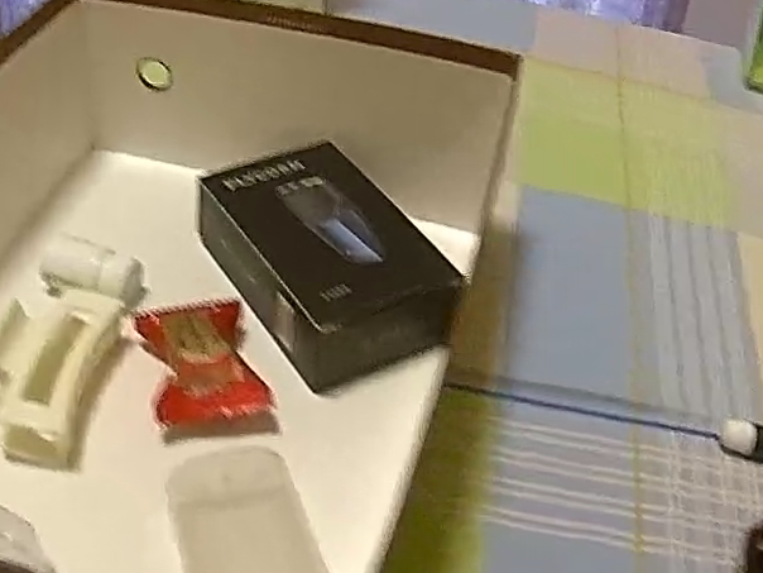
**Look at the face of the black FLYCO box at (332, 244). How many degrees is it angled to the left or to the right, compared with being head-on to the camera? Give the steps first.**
Normal (right, down, forward): (0.11, -0.73, -0.67)
Result: Right by 6°.

